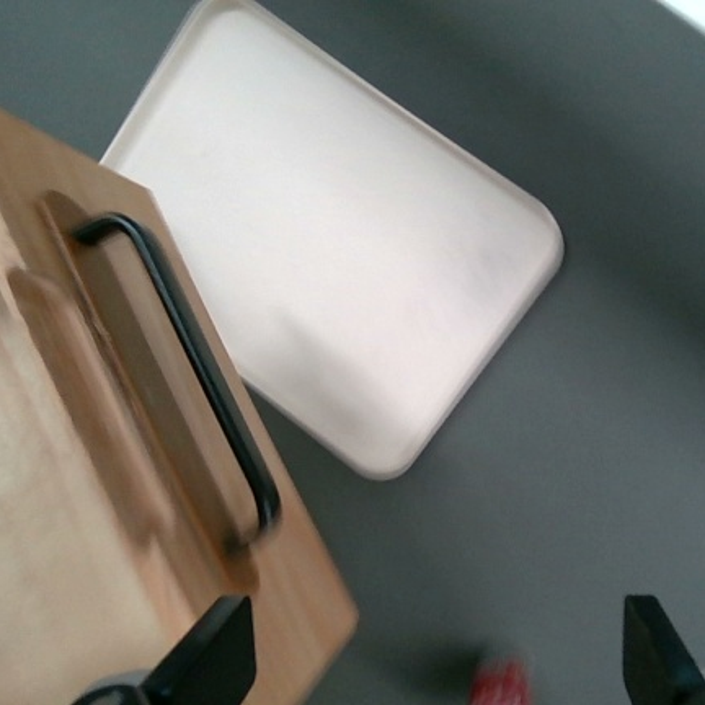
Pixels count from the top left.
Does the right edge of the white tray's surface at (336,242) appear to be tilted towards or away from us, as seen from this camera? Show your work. Normal (right, down, forward): (-0.27, -0.01, -0.96)
Result: Towards us.
